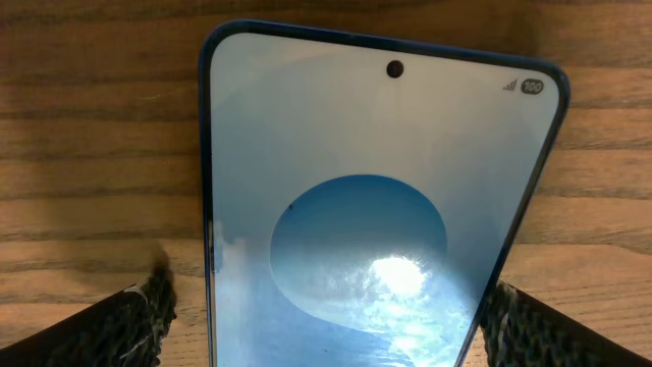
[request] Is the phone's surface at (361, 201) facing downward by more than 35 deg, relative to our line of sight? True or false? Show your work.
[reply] Normal (right, down, forward): [0.03, 0.37, -0.93]
Result: False.
